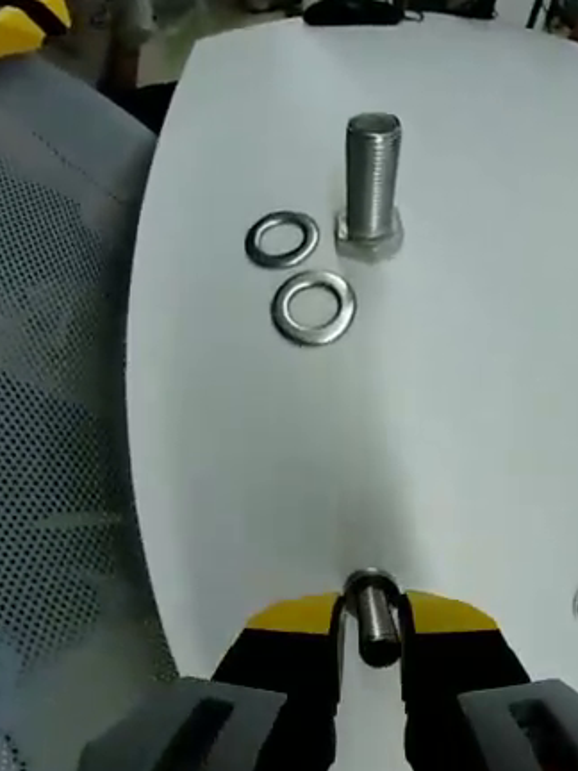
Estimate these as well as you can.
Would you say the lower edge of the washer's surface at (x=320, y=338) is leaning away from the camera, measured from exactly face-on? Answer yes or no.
No

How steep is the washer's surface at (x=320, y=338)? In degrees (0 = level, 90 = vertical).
0°

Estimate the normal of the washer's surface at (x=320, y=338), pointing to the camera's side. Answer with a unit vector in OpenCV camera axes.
[-0.16, -0.29, -0.94]

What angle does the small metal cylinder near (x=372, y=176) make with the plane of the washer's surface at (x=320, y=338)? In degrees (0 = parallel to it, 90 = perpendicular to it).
88°

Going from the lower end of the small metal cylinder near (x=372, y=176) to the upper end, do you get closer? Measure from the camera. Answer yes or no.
Yes

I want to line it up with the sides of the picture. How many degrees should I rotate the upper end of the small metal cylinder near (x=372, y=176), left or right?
Turn it 2° left

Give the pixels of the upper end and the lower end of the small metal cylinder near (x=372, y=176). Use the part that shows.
(x=374, y=112) and (x=369, y=241)

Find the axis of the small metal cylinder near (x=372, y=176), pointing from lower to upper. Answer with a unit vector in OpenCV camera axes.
[-0.17, -0.33, -0.93]

